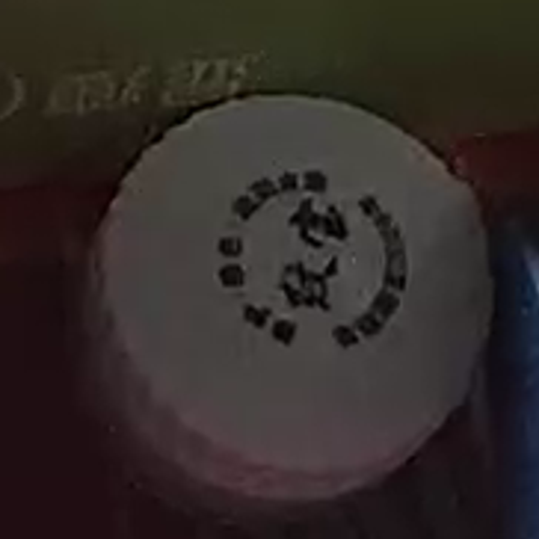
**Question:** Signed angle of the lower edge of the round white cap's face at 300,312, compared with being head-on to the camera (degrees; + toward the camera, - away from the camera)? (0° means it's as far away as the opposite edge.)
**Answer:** 12

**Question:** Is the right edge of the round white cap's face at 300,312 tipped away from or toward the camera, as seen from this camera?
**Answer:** Away from the camera.

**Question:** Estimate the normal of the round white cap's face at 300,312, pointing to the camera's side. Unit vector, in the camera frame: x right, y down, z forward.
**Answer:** x=0.14, y=-0.22, z=-0.96

